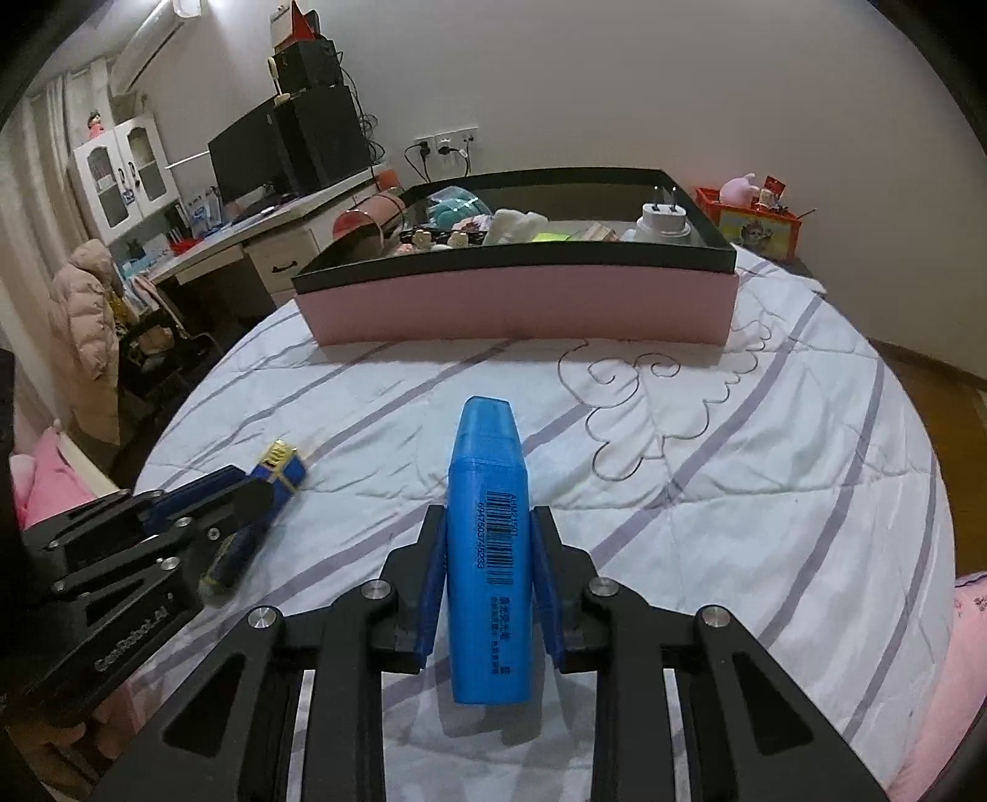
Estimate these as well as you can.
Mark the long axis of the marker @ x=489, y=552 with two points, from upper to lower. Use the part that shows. x=486, y=396 and x=491, y=705
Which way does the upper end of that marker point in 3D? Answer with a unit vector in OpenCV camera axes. (-0.03, -0.84, 0.54)
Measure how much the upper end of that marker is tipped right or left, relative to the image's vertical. 1° left
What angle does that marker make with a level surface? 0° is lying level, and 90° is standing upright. 14°
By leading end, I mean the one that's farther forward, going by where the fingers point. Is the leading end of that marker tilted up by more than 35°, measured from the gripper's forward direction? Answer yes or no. yes
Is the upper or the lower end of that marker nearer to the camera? lower
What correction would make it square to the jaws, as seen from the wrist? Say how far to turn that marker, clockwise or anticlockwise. turn it 1° clockwise
